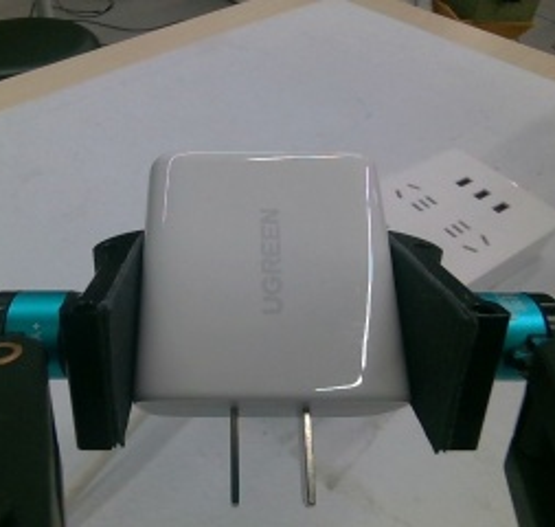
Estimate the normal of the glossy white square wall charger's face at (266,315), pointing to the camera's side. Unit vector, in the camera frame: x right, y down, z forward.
x=0.07, y=-0.34, z=-0.94
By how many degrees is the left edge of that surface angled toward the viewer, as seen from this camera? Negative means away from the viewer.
3
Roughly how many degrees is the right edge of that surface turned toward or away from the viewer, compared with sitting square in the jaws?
2° toward.
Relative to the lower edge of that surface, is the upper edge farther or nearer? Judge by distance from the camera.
Farther.
